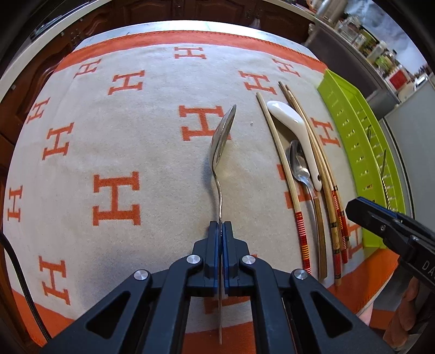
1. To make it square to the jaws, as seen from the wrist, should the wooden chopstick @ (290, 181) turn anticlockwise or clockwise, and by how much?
turn it 12° clockwise
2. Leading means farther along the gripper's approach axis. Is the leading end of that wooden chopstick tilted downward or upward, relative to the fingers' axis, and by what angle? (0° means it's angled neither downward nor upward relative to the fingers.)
59° up
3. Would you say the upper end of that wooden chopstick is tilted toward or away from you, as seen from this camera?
away
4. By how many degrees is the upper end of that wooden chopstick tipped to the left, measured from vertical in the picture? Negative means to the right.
16
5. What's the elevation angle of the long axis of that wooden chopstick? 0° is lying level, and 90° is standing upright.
0°
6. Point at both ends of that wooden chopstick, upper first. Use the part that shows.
(257, 92) and (307, 274)
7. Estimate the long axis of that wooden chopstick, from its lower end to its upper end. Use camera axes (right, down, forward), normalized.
(-0.17, -0.93, 0.31)
